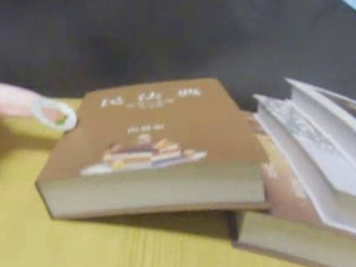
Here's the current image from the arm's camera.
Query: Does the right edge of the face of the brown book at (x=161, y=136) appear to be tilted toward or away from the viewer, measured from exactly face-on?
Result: Toward the viewer
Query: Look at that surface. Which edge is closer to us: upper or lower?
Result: The lower edge
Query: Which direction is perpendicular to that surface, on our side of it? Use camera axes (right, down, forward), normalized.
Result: (-0.18, -0.91, -0.37)
